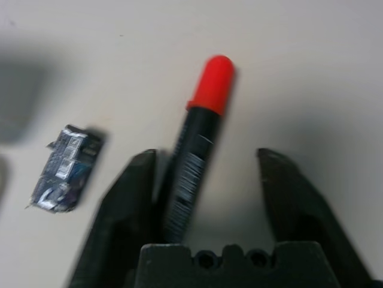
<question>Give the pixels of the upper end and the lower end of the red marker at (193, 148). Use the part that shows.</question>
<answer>(224, 56) and (162, 240)</answer>
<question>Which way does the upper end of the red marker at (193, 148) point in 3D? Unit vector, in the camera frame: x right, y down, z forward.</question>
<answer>(0.31, -0.93, 0.22)</answer>
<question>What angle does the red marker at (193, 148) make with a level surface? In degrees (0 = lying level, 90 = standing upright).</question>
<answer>2 deg</answer>
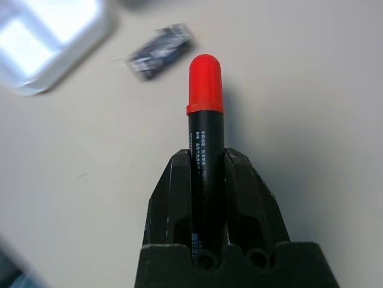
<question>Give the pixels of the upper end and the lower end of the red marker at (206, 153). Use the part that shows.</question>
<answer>(203, 54) and (210, 255)</answer>
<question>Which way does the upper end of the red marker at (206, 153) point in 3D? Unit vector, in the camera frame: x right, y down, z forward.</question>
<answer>(-0.03, -0.99, 0.12)</answer>
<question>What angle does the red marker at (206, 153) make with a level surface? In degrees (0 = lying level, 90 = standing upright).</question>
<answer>2 deg</answer>
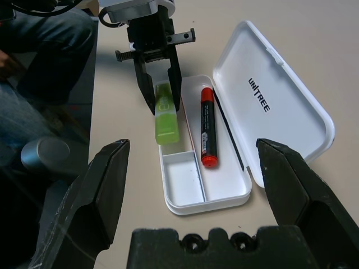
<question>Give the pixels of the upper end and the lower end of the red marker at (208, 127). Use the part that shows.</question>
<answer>(206, 87) and (209, 167)</answer>
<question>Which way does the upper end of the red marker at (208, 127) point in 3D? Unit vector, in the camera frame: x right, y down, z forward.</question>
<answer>(0.06, -0.77, 0.64)</answer>
